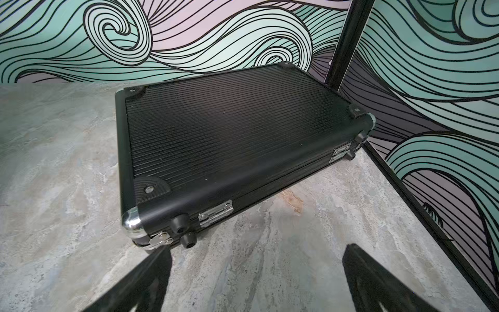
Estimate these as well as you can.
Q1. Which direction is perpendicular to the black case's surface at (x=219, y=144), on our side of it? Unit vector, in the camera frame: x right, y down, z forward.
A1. x=0.08, y=-0.68, z=-0.73

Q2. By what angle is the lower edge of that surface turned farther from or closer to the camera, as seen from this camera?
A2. Closer by 46°.

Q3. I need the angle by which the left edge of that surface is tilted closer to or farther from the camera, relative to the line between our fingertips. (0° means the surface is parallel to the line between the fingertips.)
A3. Closer by 6°.

